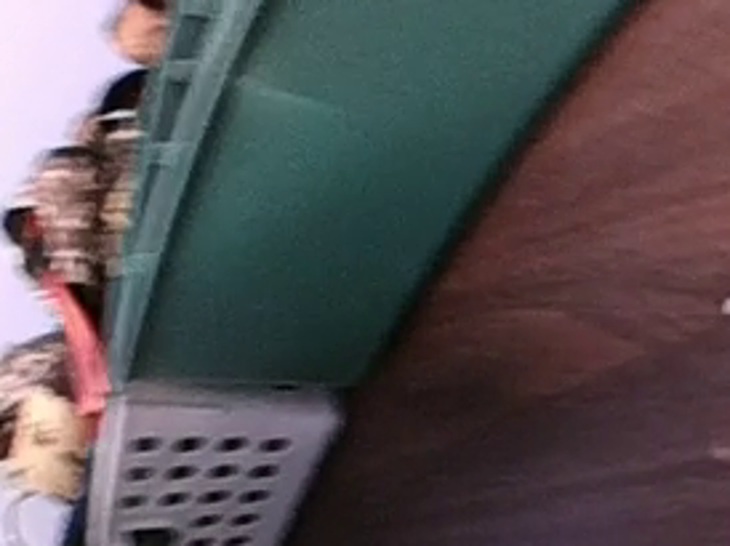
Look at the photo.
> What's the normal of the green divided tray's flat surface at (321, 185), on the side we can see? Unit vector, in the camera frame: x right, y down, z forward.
(0.18, 0.71, -0.68)
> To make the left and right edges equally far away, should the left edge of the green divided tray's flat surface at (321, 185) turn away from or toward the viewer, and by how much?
Turn it away from the viewer by 10 degrees
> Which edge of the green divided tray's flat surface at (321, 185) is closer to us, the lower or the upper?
Upper
